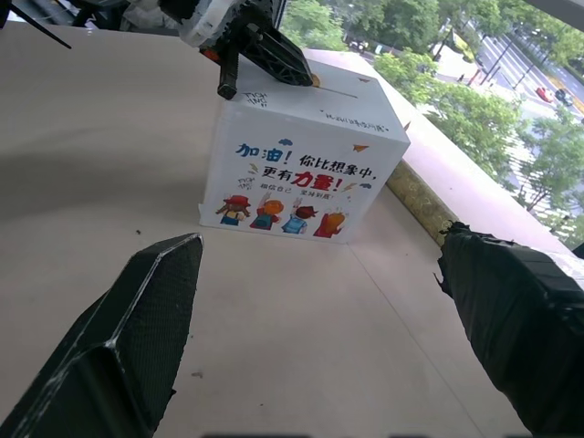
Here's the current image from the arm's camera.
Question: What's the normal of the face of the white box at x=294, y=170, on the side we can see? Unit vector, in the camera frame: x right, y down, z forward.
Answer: (0.10, 0.68, -0.73)

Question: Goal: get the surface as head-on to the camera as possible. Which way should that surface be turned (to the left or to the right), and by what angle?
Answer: Turn it to the left by 8 degrees

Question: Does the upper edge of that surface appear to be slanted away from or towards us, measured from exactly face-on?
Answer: Towards us

